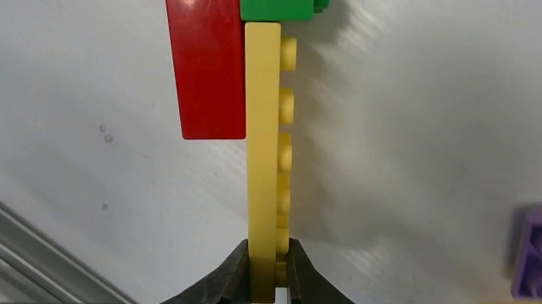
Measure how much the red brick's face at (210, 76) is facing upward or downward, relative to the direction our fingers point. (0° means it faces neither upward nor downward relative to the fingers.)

24° up

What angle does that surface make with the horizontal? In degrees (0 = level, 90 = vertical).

16°

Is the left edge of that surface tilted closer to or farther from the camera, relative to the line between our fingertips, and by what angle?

2° closer

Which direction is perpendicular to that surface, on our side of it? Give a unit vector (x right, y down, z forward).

(-0.01, 0.29, -0.96)

